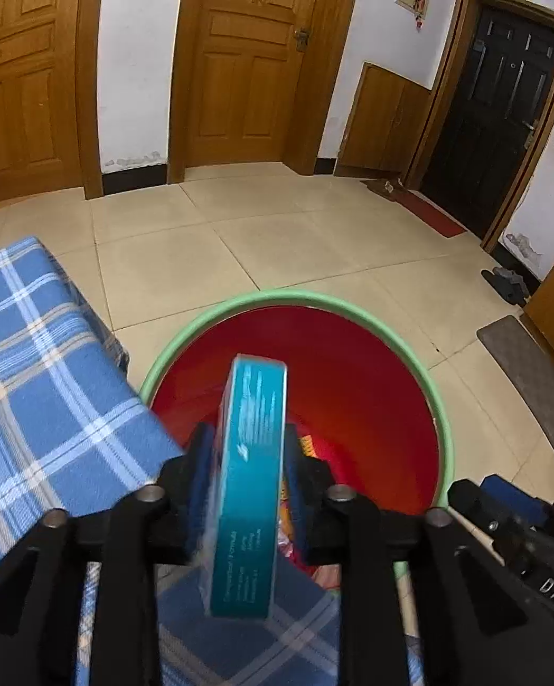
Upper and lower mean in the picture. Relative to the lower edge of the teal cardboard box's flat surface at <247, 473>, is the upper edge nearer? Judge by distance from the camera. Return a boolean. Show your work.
Normal (right, down, forward): x=0.23, y=-0.62, z=-0.75
Result: False
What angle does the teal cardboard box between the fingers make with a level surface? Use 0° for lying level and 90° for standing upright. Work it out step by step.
Ends: lower <237, 618>; upper <259, 357>
Axis, upper to lower (right, down, forward): x=-0.03, y=0.77, z=-0.63
Up: x=0.18, y=-0.63, z=-0.75
Result: 1°
